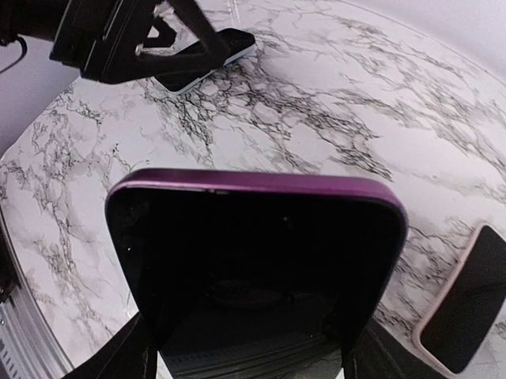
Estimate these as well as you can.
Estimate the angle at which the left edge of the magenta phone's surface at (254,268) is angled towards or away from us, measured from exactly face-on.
Away by 4°
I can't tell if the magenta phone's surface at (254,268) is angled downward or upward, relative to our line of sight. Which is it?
Down
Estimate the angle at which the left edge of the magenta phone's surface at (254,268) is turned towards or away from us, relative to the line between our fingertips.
Away by 5°
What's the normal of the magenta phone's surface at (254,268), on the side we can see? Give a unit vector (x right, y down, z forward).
x=-0.05, y=0.40, z=-0.91
